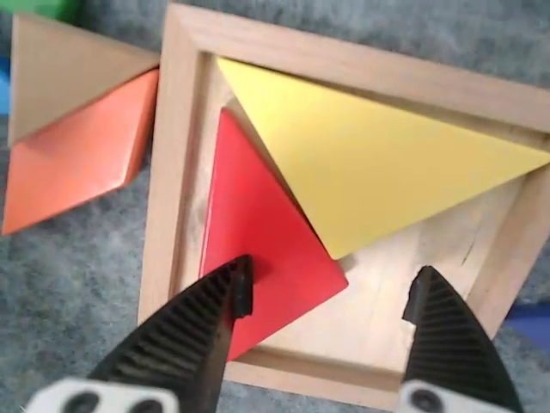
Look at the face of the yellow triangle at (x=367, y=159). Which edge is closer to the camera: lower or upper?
Upper.

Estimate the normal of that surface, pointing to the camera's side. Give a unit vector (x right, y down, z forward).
[-0.09, 0.42, -0.90]

